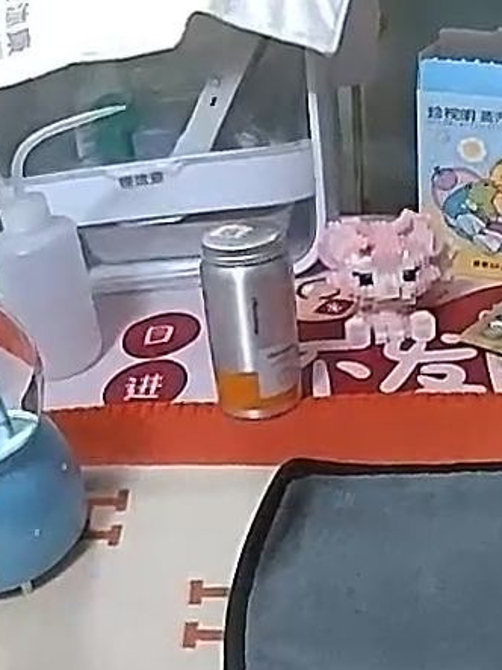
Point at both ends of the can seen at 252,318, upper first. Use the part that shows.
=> 242,219 and 262,418
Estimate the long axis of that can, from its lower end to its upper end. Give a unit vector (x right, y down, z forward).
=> [-0.10, -0.91, -0.39]
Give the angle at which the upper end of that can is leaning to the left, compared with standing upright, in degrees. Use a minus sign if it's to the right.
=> -1
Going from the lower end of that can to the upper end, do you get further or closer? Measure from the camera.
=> closer
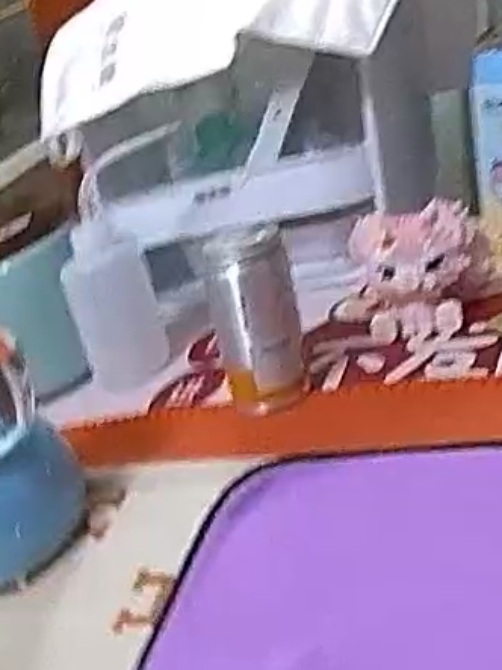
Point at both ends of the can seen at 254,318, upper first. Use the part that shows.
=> 242,225 and 269,410
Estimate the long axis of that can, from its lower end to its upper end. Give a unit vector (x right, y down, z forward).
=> [-0.20, -0.94, -0.29]
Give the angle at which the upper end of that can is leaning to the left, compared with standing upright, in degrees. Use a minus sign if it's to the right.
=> -5
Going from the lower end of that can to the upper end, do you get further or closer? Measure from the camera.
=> closer
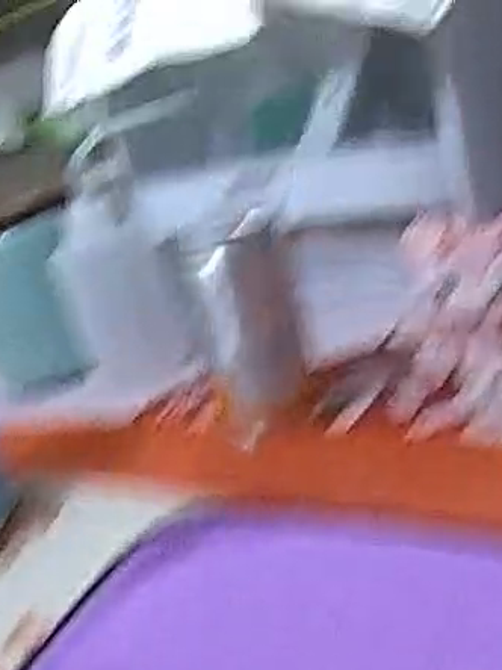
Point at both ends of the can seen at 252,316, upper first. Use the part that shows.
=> 229,215 and 275,418
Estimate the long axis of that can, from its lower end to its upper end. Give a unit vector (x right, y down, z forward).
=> [-0.23, -0.95, -0.22]
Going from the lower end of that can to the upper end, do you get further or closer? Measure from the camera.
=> closer
